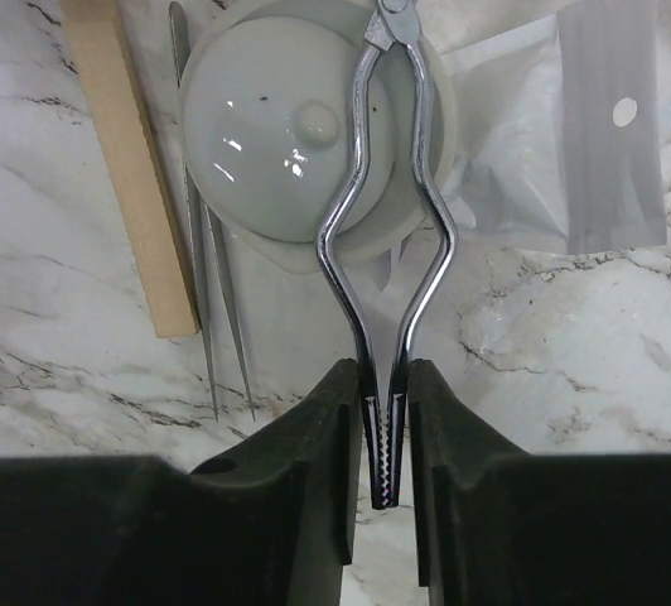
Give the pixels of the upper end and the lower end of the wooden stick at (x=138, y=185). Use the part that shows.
(x=84, y=0) and (x=183, y=336)
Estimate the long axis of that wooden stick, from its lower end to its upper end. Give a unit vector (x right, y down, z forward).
x=-0.17, y=-0.94, z=-0.31
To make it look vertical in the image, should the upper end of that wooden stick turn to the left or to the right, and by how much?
Turn it to the right by 16 deg.
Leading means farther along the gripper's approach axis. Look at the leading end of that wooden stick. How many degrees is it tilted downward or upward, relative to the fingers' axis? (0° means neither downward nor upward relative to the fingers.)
Upward by 60 deg.
